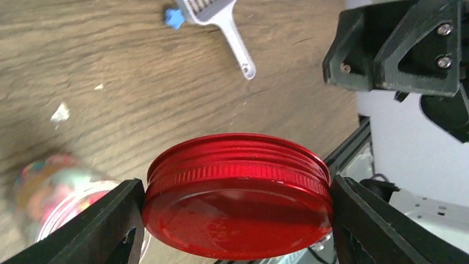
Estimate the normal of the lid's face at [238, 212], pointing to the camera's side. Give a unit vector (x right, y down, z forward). [-0.02, 0.75, -0.66]
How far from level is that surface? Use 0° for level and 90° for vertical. 57 degrees
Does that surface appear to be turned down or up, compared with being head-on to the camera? down
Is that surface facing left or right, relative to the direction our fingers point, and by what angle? left by 1 degree
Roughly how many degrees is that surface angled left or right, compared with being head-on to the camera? left by 1 degree
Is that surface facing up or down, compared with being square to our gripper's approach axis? down
